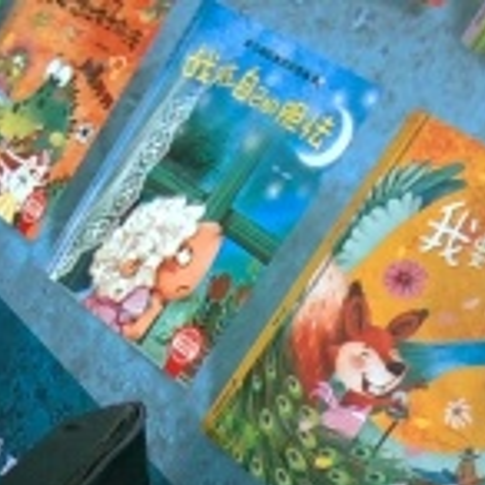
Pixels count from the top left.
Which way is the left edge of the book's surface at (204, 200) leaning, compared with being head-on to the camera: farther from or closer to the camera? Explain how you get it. Normal (right, down, forward): [-0.53, -0.31, -0.79]
Result: Farther.
